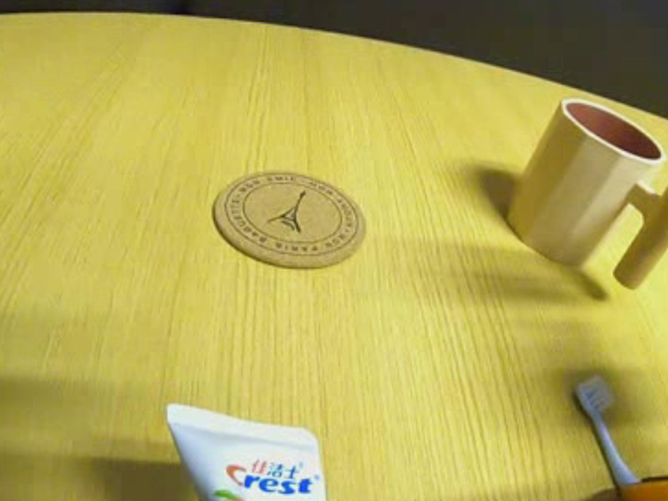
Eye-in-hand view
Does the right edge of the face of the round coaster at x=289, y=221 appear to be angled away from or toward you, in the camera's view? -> away from me
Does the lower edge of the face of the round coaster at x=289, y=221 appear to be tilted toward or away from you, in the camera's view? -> toward me
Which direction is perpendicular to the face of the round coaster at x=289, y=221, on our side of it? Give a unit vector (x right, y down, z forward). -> x=0.24, y=-0.71, z=-0.66
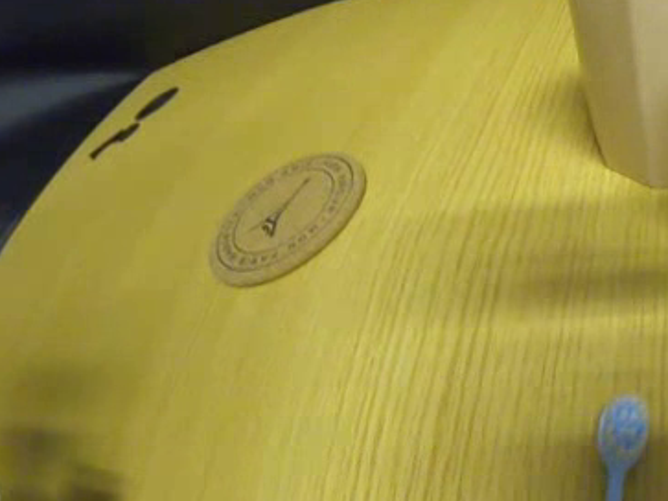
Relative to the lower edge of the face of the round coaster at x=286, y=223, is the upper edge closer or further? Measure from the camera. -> further
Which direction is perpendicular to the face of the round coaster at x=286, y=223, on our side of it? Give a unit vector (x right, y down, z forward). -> x=-0.48, y=-0.62, z=-0.62
